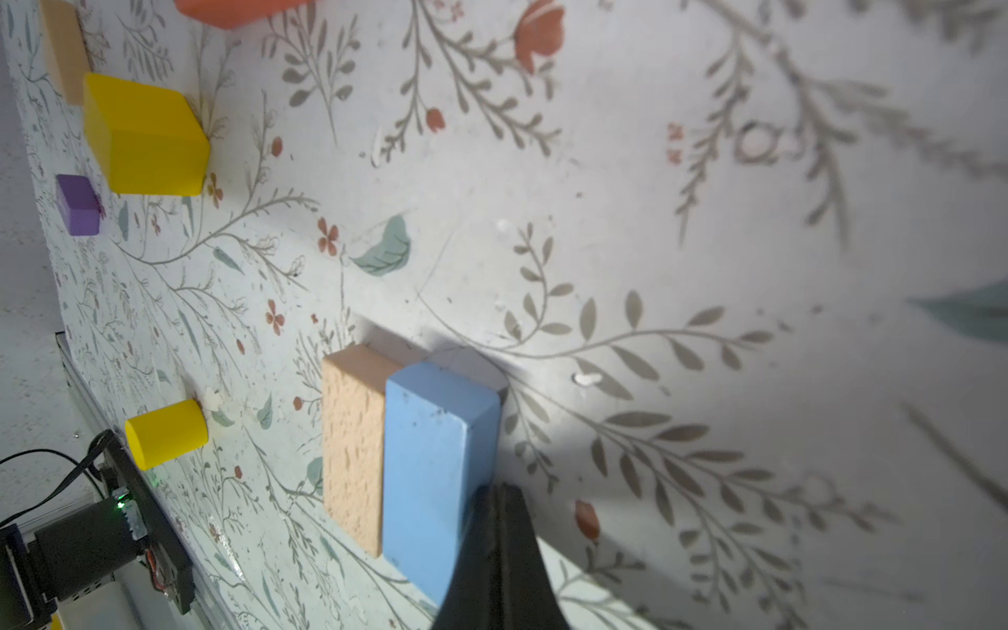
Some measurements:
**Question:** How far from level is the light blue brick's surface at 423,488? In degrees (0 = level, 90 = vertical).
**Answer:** 1 deg.

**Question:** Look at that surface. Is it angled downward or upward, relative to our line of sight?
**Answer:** Downward.

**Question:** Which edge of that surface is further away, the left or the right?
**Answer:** The left edge.

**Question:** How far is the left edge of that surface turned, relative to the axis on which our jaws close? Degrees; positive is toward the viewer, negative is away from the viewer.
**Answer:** -31

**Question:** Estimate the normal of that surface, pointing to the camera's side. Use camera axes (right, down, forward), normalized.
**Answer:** (-0.50, 0.20, -0.84)

